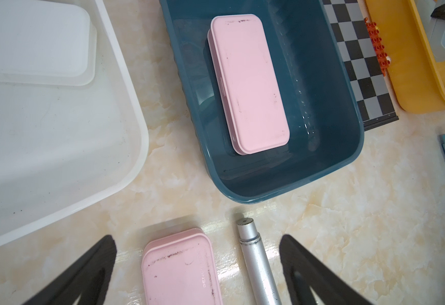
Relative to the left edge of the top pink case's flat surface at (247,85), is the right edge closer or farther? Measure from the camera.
farther

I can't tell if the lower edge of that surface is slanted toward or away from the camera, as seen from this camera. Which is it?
toward

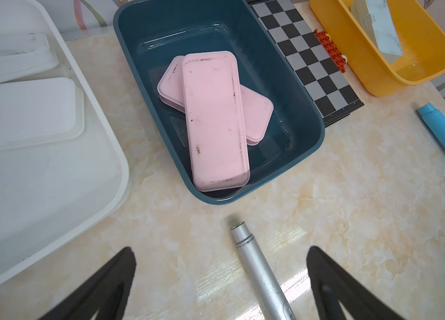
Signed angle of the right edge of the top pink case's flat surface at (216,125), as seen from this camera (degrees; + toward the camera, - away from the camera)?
-2

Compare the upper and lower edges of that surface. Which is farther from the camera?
upper

